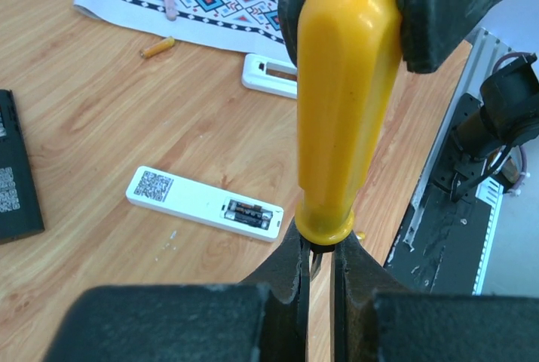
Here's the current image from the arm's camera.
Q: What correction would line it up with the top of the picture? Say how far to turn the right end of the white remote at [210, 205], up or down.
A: turn it up by 17 degrees
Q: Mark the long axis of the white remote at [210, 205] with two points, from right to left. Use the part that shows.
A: [280, 227] and [130, 180]
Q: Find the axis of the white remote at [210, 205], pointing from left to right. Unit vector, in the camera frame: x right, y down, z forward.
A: (0.94, 0.33, 0.07)
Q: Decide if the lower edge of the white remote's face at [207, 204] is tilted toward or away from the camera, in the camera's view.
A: toward
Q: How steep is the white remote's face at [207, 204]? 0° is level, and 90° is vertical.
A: 1 degree
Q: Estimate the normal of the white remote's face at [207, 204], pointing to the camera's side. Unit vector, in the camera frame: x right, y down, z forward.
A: (0.19, -0.38, -0.91)
